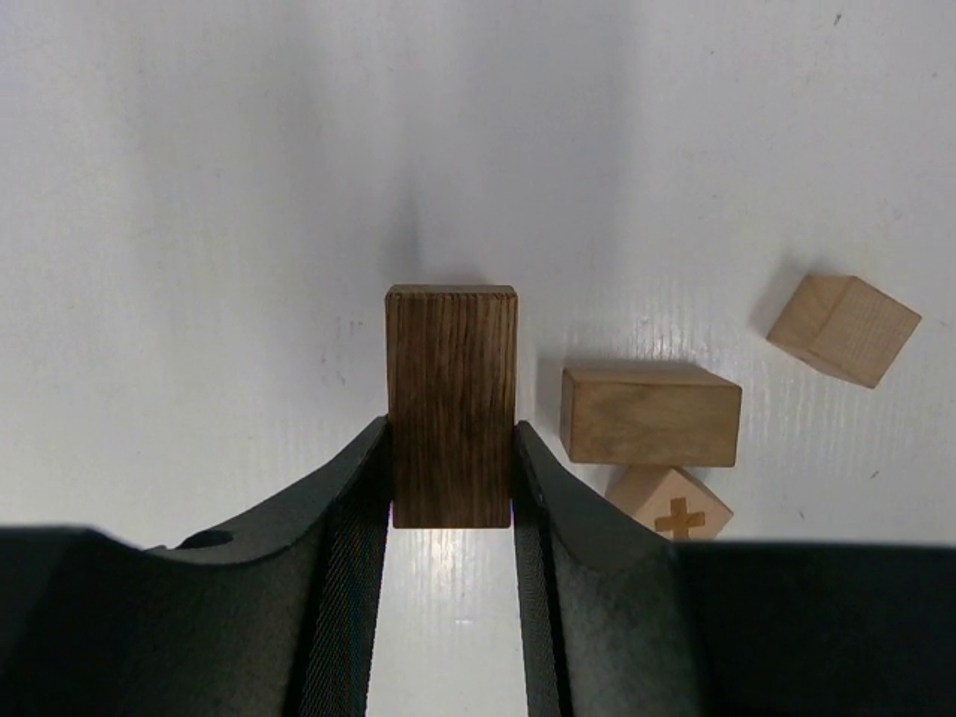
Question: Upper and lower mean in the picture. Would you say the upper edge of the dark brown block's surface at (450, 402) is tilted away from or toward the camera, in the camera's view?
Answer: toward the camera

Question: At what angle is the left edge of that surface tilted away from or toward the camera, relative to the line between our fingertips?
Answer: 2 degrees toward the camera

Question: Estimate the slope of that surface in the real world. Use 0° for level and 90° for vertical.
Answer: 4 degrees

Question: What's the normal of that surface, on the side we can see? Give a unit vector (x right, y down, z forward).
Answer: [0.03, 0.23, -0.97]

